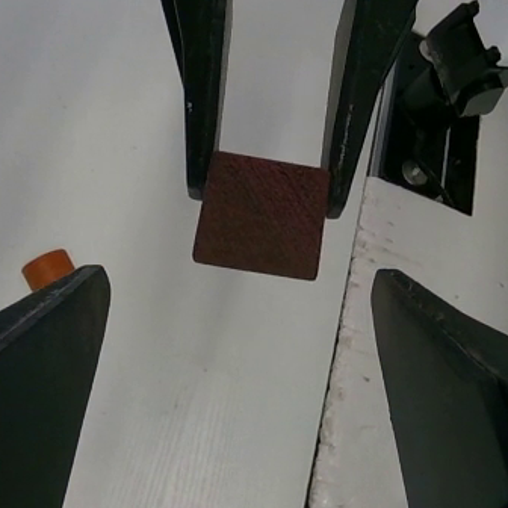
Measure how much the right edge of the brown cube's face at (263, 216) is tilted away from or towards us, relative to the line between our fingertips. away by 5°
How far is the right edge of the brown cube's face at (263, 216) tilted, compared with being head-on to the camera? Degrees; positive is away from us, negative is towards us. 6
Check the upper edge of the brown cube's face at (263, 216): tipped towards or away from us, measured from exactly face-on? away
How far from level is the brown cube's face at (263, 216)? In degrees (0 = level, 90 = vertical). 16°
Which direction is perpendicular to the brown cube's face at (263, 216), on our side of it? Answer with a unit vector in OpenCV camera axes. (0.08, -0.22, -0.97)
